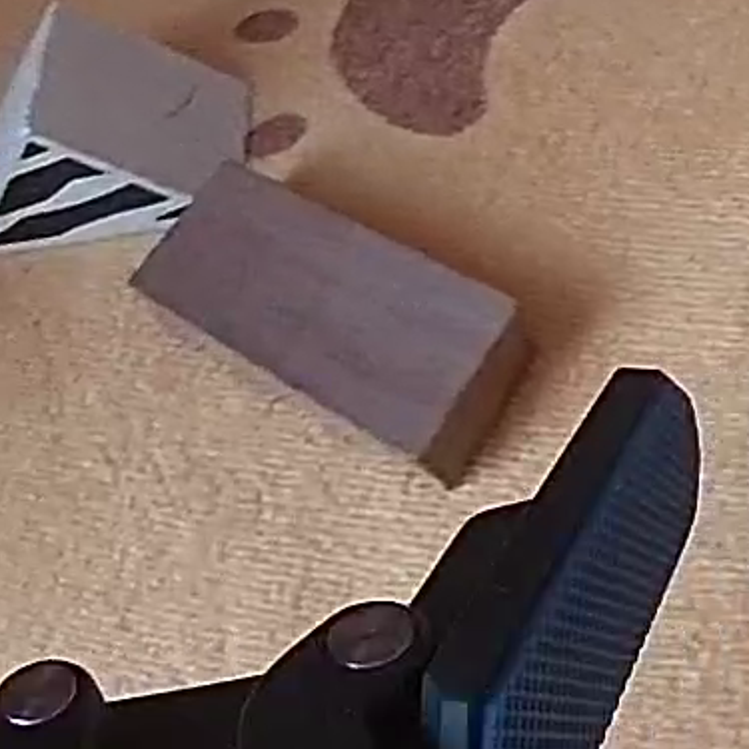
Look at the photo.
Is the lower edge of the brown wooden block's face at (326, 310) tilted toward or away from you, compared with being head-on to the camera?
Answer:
Toward me
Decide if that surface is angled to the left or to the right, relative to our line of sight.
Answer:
To the left
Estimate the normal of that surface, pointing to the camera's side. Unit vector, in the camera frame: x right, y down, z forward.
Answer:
(-0.30, -0.45, -0.84)
